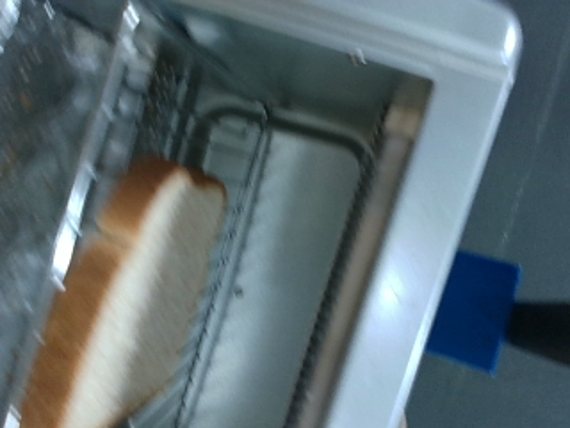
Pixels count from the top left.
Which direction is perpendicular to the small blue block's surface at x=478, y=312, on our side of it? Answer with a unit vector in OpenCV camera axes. x=-0.34, y=-0.29, z=-0.89
